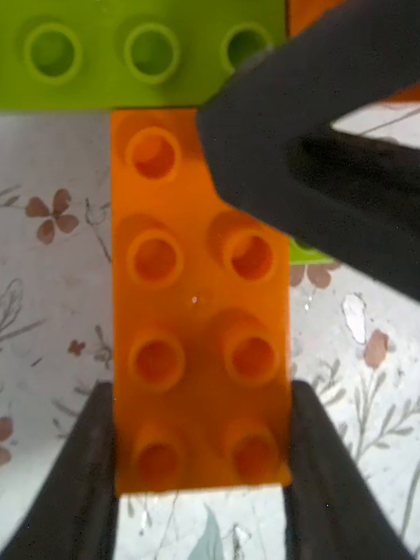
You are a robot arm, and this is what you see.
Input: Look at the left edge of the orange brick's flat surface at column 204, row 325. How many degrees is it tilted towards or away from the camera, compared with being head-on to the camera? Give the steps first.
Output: Normal (right, down, forward): (0.08, 0.23, -0.97)
Result: 4 degrees towards.
